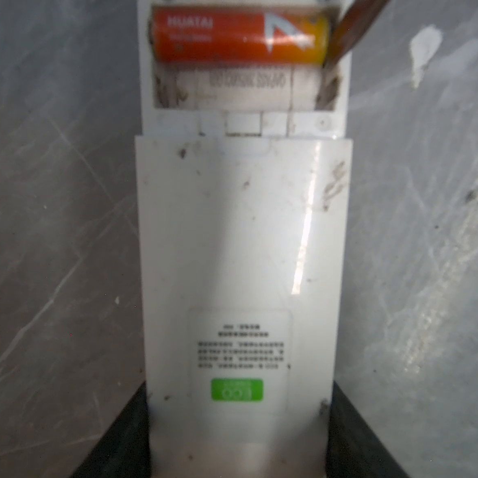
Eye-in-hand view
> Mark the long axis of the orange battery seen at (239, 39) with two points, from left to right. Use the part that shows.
(149, 37) and (328, 41)
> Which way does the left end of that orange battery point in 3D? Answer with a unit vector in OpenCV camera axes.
(-1.00, -0.01, -0.01)
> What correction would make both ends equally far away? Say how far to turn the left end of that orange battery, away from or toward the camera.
0 degrees
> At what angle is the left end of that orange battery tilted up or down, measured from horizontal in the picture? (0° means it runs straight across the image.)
up by 1 degree
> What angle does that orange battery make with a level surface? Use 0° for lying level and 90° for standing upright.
15 degrees
